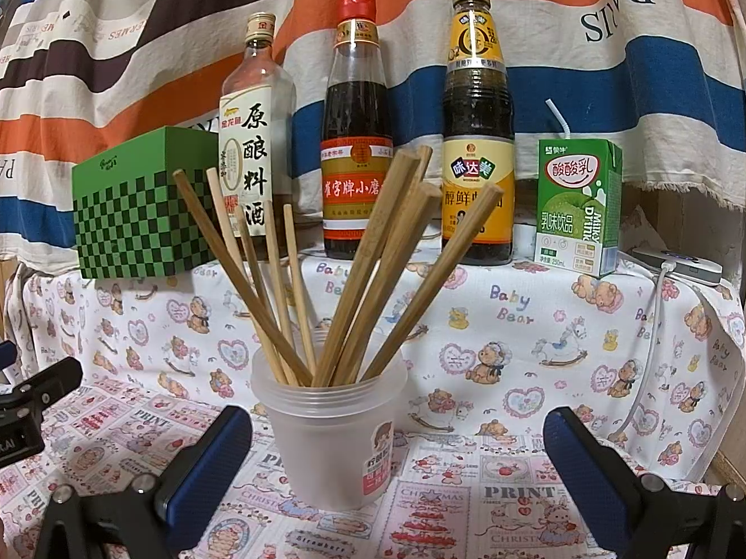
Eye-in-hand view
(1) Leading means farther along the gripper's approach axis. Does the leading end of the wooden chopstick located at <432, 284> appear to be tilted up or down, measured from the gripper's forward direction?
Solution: down
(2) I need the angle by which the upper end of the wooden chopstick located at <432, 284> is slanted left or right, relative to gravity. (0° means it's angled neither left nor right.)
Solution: right by 28°
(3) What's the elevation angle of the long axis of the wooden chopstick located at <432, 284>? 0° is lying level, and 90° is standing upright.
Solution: 55°
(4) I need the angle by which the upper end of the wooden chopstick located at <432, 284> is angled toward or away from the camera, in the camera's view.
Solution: toward by 35°
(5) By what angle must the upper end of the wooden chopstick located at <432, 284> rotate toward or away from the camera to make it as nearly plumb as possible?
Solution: turn it away from the camera by 24°
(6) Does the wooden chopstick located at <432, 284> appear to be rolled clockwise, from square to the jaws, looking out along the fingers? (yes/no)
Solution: yes
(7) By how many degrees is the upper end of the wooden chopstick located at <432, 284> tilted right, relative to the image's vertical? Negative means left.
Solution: 33
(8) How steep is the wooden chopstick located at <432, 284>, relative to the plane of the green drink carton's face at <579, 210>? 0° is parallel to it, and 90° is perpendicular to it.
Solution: 7°
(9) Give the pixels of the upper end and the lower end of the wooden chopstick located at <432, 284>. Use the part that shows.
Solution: <496, 185> and <366, 383>
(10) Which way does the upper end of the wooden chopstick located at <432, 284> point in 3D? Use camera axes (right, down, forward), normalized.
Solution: x=0.38, y=-0.73, z=-0.57
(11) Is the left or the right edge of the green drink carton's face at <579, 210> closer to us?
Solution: right
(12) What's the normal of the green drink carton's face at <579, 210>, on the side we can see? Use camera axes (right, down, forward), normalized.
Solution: x=-0.85, y=0.12, z=-0.51
